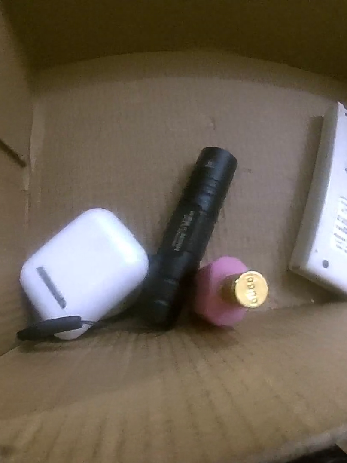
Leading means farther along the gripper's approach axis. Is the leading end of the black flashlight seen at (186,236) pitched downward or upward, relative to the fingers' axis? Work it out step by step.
Ends: upper (222,148); lower (151,326)
Axis, lower to upper (right, down, forward): [0.37, -0.90, 0.24]
Fingers: [-0.01, -0.04, 1.00]
Result: up
